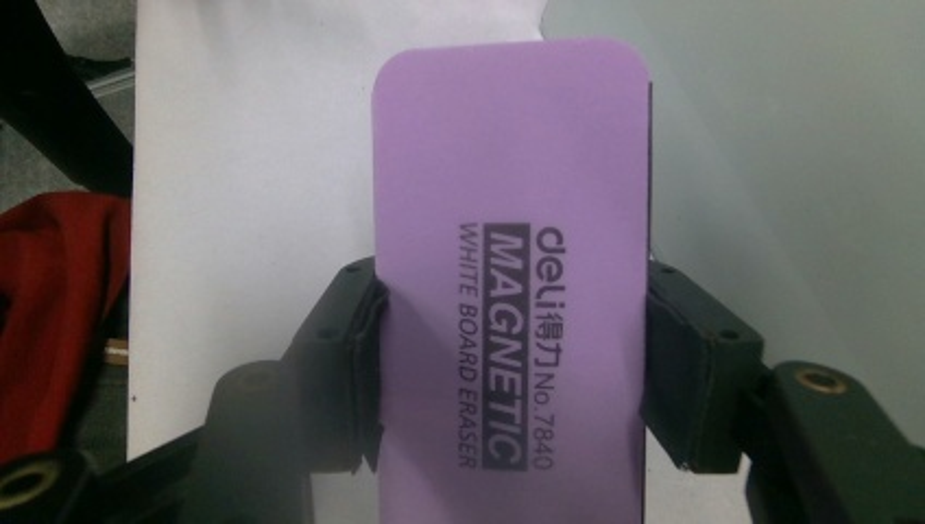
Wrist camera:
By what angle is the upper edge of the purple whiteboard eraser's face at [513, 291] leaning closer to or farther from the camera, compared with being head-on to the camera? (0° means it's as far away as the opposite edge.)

Closer to the camera by 6 deg.

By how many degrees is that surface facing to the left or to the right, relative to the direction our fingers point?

To the left by 10 deg.

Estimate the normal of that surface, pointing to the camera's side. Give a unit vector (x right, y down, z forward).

(-0.16, 0.04, -0.99)

